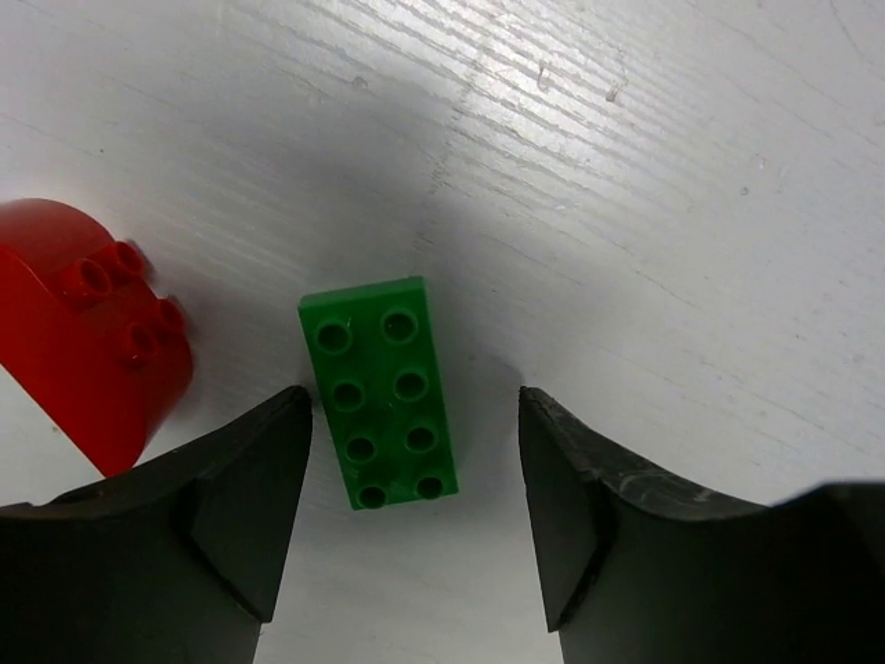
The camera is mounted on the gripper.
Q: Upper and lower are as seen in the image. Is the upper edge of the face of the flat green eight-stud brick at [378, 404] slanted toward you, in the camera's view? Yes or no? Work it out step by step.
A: Normal (right, down, forward): (0.09, 0.38, -0.92)
Result: Yes.
